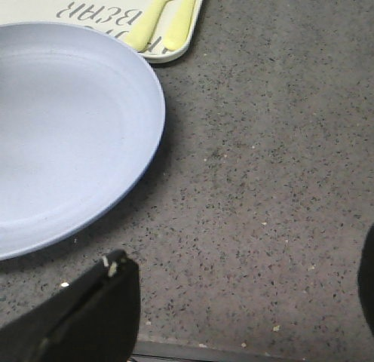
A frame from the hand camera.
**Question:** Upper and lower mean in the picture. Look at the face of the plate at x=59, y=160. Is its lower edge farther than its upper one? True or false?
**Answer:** false

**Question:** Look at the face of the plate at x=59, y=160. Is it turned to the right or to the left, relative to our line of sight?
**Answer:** to the left

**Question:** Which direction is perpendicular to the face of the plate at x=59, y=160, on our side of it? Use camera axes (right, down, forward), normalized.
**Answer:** (-0.09, -0.55, -0.83)

